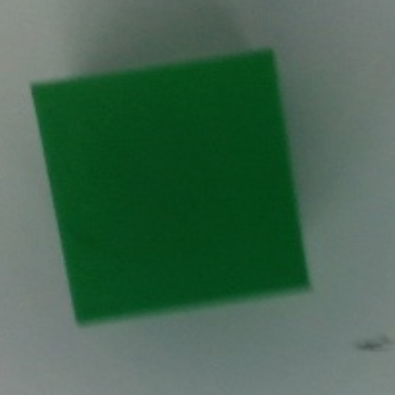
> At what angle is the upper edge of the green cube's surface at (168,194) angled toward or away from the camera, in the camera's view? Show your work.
Normal (right, down, forward): (0.02, 0.06, -1.00)
Result: Toward by 3°.
